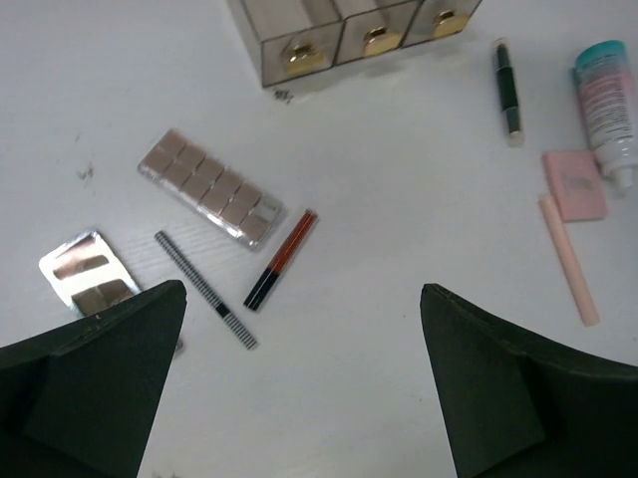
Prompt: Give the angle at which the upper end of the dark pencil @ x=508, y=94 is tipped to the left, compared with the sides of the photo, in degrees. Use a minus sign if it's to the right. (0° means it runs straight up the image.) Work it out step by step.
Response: Ends: upper x=498, y=39; lower x=517, y=146
Result: 10

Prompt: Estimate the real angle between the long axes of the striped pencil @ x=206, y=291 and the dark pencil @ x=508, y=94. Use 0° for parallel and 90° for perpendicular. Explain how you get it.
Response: Ends: upper x=157, y=233; lower x=254, y=347
Axis, lower to upper (right, down, forward): [-0.67, -0.74, 0.09]
Other ends: upper x=498, y=39; lower x=517, y=146
Other axis, lower to upper: [-0.05, -0.97, 0.22]
Result: 40 deg

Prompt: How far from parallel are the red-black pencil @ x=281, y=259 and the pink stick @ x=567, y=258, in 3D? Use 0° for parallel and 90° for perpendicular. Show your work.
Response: Ends: upper x=314, y=212; lower x=248, y=308
Axis, lower to upper (right, down, forward): [0.53, -0.80, 0.29]
Other ends: upper x=544, y=195; lower x=592, y=325
Other axis, lower to upper: [-0.25, -0.95, 0.18]
Result: 47 deg

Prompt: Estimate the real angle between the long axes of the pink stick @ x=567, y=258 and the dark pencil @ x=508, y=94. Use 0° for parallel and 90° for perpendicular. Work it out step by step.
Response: Ends: upper x=544, y=195; lower x=592, y=325
Axis, lower to upper (right, down, forward): [-0.25, -0.95, 0.18]
Other ends: upper x=498, y=39; lower x=517, y=146
Other axis, lower to upper: [-0.05, -0.97, 0.22]
Result: 12 deg

